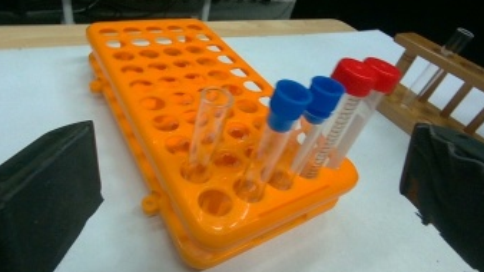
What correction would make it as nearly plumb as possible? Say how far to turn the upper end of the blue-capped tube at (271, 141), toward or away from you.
Turn it away from me by 4 deg.
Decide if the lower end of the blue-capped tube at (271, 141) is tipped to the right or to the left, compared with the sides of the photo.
Left.
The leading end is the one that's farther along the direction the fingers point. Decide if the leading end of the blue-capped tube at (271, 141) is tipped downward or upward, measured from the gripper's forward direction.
Down.
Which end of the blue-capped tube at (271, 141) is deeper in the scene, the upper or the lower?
Lower.
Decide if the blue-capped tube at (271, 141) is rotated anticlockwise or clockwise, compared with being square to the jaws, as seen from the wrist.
Clockwise.
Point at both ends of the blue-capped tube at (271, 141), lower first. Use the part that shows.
(245, 200) and (297, 83)
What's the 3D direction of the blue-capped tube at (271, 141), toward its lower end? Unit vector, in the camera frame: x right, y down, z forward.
[-0.23, 0.68, 0.70]
